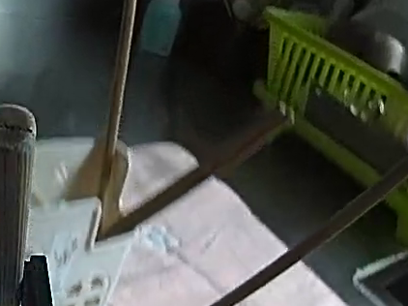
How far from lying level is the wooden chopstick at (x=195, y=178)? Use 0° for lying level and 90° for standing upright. 54°
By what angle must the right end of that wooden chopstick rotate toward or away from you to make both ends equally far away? turn it away from me by 16°
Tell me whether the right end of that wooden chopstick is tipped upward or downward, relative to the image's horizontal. up
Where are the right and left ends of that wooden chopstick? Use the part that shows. (x=287, y=116) and (x=101, y=238)
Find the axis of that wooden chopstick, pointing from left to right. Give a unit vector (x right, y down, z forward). (0.81, -0.54, -0.23)
